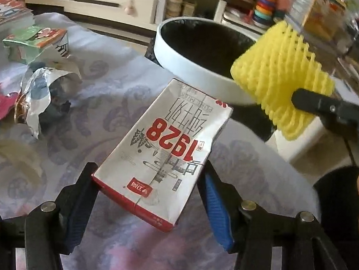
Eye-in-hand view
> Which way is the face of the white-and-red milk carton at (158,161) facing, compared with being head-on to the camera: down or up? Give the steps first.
Normal (right, down, forward): (0.19, -0.52, -0.83)
Result: Up.
